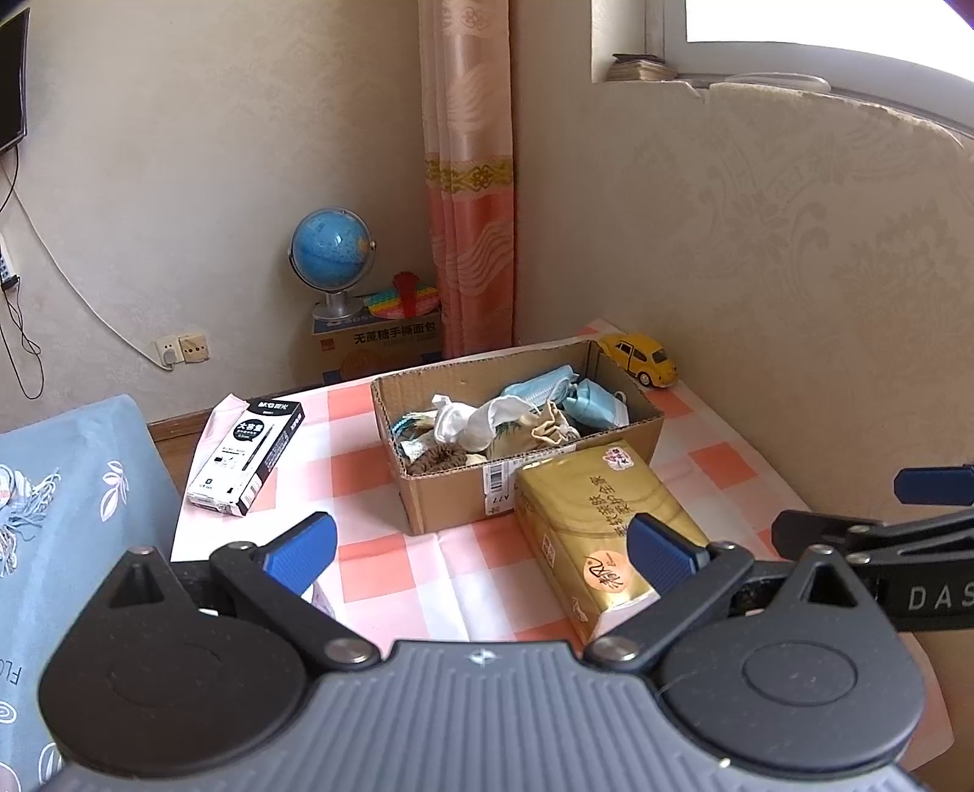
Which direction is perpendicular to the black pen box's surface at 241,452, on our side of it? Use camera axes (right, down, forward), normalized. (0.02, -0.81, -0.58)
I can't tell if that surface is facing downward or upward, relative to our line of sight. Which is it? up
